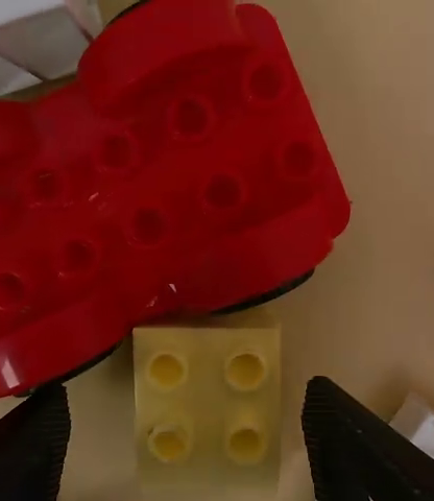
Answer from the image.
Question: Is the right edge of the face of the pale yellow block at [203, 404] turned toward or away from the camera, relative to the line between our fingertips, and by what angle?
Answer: 3° toward.

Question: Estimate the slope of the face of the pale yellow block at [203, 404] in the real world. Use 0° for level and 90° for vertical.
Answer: 3°.

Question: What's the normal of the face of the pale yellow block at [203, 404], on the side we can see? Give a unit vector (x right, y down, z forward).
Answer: [0.02, 0.03, -1.00]

